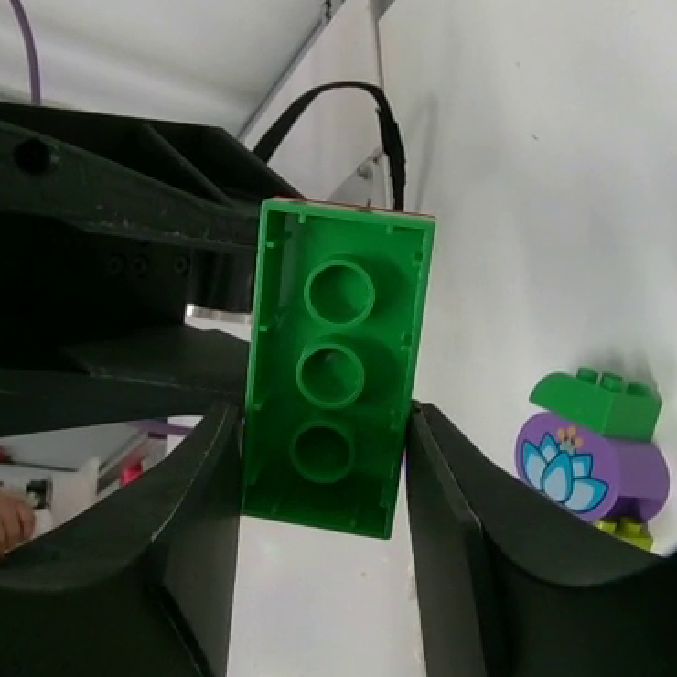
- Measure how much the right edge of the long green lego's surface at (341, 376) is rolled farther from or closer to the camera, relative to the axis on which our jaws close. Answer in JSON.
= {"direction": "closer", "degrees": 8}
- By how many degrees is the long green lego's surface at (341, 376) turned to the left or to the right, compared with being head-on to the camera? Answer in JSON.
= {"direction": "left", "degrees": 7}
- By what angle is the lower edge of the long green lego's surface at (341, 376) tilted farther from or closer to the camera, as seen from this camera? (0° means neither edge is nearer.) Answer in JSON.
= {"direction": "farther", "degrees": 14}
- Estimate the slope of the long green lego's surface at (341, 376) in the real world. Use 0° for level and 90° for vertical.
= 57°
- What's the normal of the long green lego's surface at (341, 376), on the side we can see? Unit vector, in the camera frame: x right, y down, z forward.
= x=-0.13, y=0.19, z=-0.97
